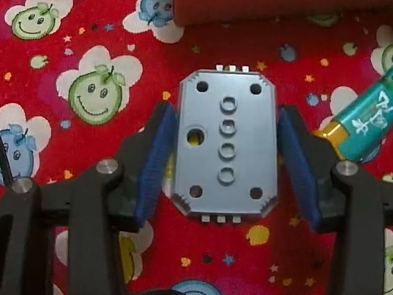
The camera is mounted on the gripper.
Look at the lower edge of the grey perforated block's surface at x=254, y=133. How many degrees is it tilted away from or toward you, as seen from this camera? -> 13° toward me
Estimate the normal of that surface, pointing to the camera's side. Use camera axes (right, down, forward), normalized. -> [-0.05, -0.17, -0.98]
